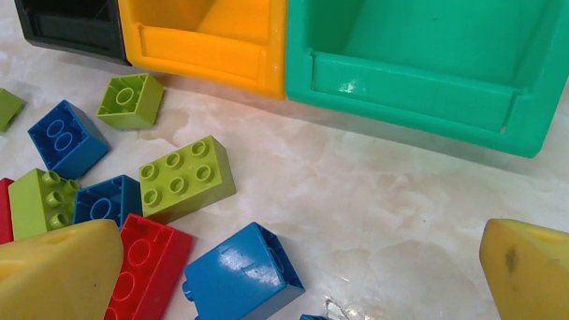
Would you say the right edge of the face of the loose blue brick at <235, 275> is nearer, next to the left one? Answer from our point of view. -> Yep
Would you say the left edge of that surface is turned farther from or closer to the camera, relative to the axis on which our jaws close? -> Farther from the camera
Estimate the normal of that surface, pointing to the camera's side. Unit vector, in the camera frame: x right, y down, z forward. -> [-0.30, -0.37, -0.88]
